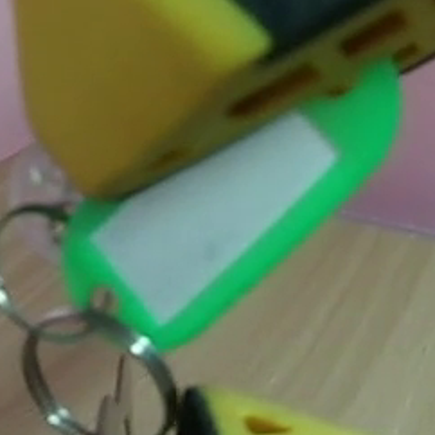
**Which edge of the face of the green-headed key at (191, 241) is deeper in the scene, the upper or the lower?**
Lower.

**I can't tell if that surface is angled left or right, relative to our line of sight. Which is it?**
Left.

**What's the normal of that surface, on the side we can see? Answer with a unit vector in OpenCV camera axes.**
(-0.34, 0.14, -0.93)

